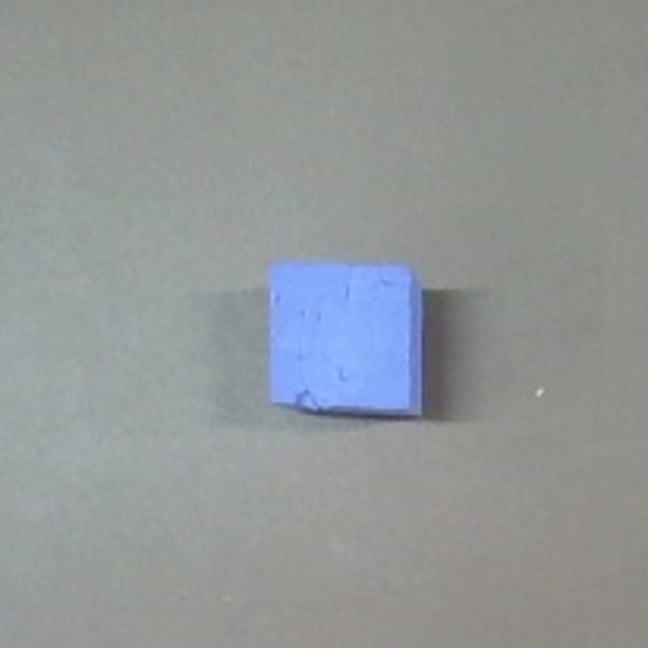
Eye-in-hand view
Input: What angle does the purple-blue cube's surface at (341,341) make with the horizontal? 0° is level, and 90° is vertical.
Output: 0°
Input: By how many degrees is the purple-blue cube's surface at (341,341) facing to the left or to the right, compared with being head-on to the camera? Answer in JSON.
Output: {"direction": "left", "degrees": 8}
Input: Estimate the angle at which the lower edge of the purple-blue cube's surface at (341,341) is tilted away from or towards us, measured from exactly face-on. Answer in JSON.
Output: {"direction": "towards", "degrees": 6}
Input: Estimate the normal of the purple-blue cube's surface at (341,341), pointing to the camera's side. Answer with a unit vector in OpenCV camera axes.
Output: [-0.16, -0.11, -0.98]
